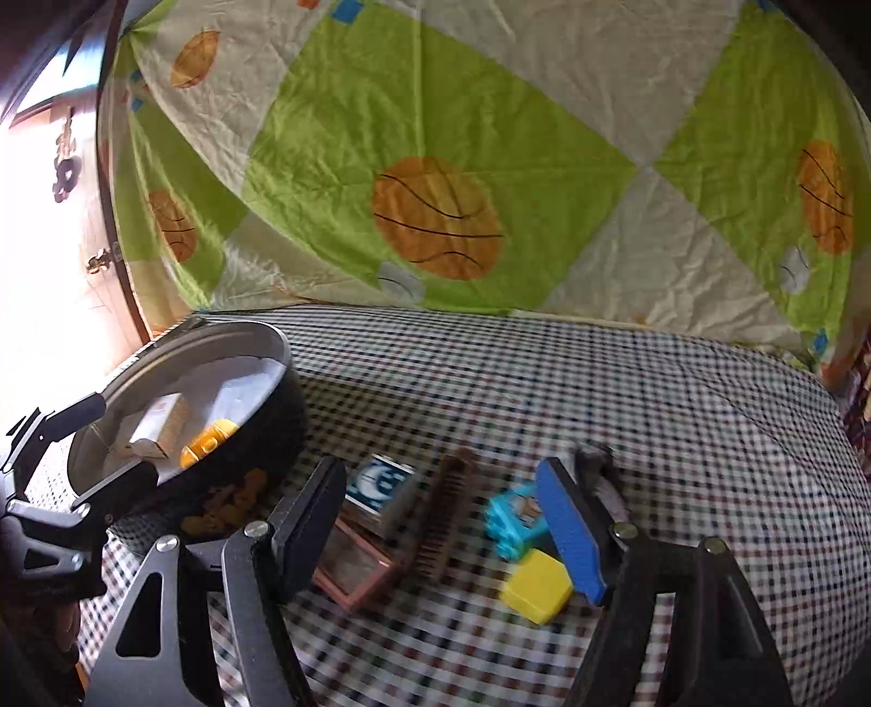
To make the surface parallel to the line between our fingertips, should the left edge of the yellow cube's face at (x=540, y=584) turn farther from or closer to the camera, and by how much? Turn it closer to the camera by 5°.
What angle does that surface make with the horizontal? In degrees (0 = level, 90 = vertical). 1°.
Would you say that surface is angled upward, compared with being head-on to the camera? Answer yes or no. Yes.
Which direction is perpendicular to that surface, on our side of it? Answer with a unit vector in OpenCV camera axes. (-0.09, -0.85, -0.53)
